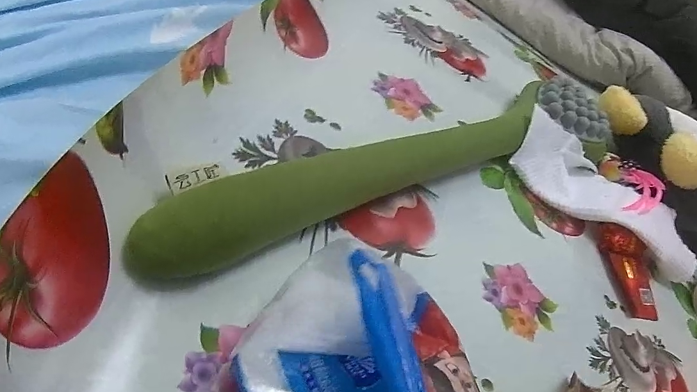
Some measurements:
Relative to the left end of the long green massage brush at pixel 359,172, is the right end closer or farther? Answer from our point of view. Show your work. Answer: Ends: right 599,94; left 131,279
Axis, left to right (right, down, forward): (0.69, -0.30, 0.66)
Result: Farther
